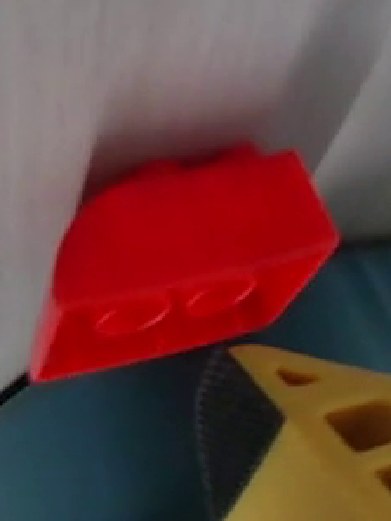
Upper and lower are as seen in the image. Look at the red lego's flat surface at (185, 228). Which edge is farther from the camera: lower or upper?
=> upper
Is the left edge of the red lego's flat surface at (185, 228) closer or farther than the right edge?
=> closer
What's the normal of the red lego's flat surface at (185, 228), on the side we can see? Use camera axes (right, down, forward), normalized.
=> [0.27, -0.46, -0.85]
